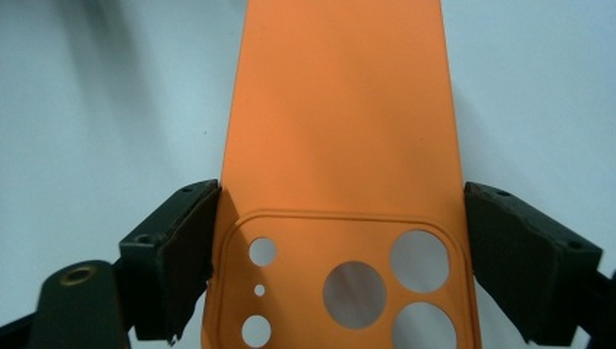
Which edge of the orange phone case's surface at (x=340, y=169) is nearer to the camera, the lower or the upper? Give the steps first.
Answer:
Normal (right, down, forward): (-0.01, -0.36, -0.93)
Result: Lower
